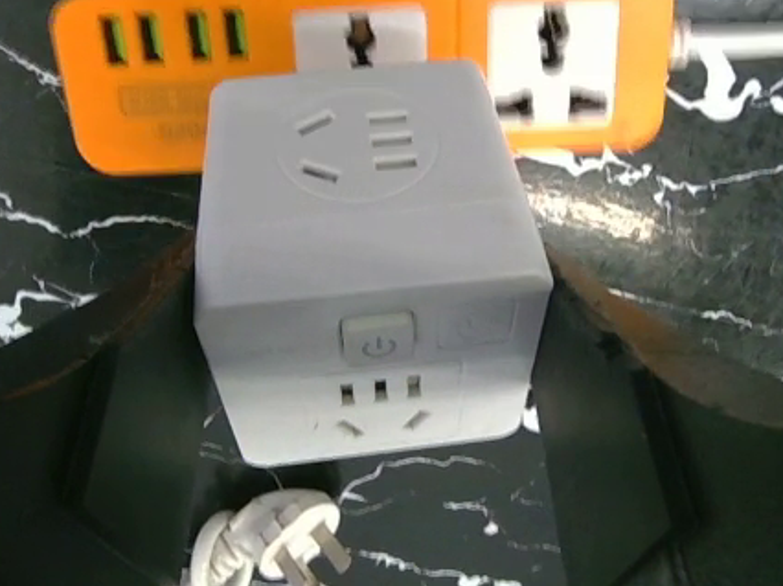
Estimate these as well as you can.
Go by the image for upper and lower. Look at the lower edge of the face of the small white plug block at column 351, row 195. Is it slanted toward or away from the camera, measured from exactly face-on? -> Toward
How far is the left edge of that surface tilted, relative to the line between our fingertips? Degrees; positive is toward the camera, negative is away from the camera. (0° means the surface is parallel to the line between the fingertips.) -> -2
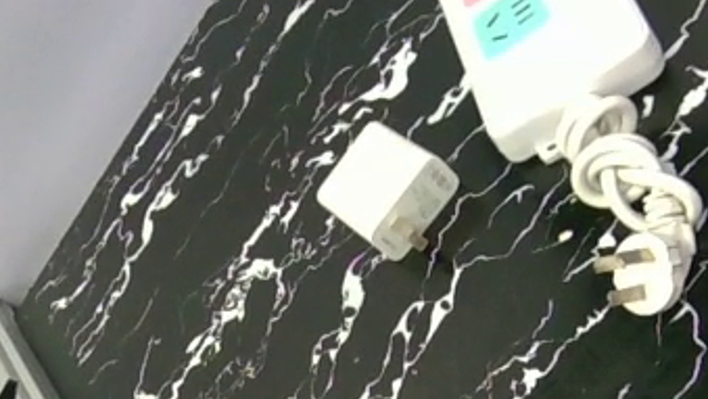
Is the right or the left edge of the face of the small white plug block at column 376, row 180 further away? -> Left
